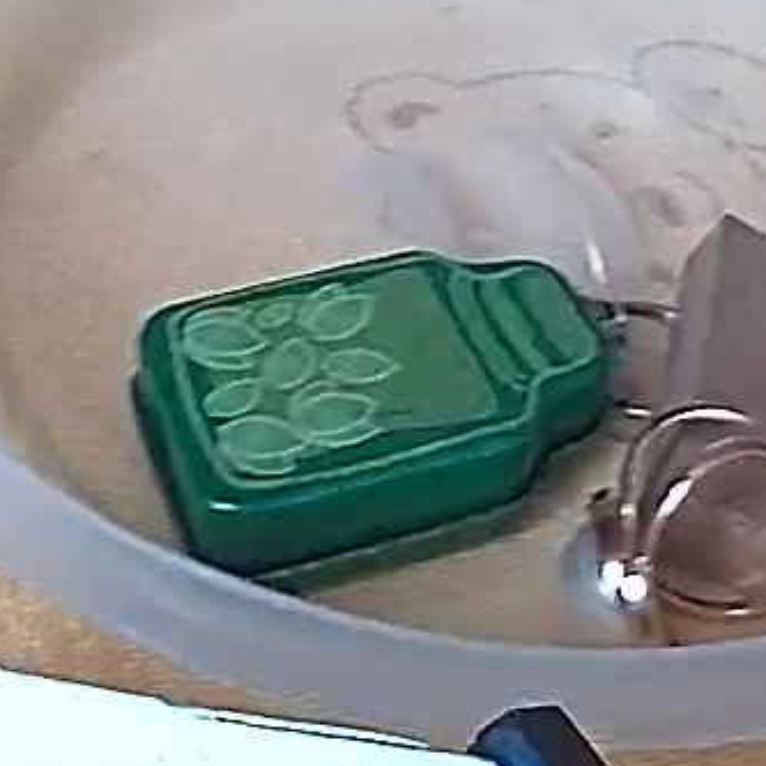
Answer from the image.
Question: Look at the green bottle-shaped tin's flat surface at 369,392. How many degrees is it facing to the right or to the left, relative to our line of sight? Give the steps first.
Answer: Normal (right, down, forward): [0.06, -0.69, -0.72]
Result: right by 4°

